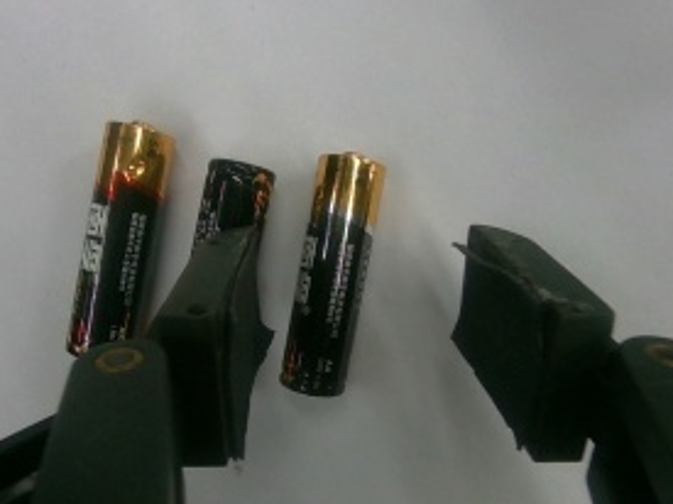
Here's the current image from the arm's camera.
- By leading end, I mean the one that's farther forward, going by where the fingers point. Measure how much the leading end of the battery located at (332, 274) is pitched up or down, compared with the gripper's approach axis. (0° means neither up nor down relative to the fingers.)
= up by 74°
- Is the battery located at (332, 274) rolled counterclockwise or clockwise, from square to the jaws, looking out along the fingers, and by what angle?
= clockwise by 12°
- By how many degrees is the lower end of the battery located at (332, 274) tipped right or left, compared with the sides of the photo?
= left by 12°
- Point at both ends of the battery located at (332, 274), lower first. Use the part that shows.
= (307, 394) and (357, 153)
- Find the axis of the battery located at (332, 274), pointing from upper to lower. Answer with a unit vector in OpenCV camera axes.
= (-0.20, 0.98, -0.03)
